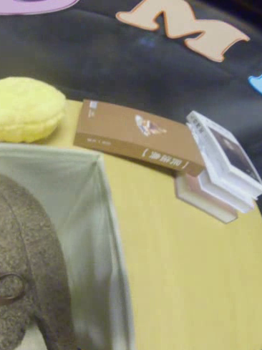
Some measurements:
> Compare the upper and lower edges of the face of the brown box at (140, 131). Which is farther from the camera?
Upper.
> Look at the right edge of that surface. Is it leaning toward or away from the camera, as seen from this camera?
Away.
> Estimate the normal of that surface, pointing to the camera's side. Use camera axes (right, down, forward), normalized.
(0.34, -0.65, -0.68)
